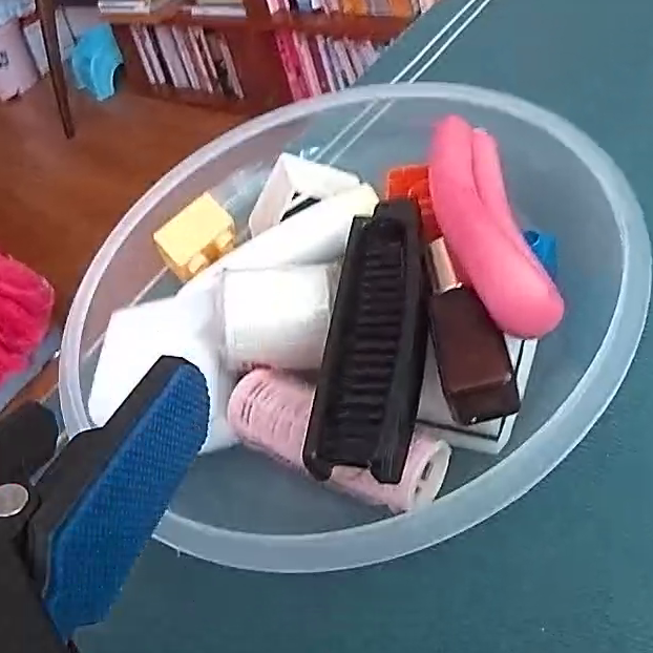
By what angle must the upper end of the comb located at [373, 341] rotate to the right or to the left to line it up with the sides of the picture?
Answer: Turn it 7° to the left.
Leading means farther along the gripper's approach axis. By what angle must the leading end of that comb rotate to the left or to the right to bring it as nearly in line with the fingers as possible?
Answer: 0°.
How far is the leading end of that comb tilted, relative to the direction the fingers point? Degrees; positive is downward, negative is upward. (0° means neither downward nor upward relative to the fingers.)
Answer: -24
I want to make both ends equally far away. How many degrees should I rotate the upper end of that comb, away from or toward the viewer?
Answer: Turn it 39° toward the viewer.
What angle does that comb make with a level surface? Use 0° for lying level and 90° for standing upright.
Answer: 1°.
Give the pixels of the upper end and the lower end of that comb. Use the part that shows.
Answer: [391, 197] and [358, 485]
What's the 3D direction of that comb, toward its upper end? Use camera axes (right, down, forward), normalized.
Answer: [0.15, -0.78, 0.60]
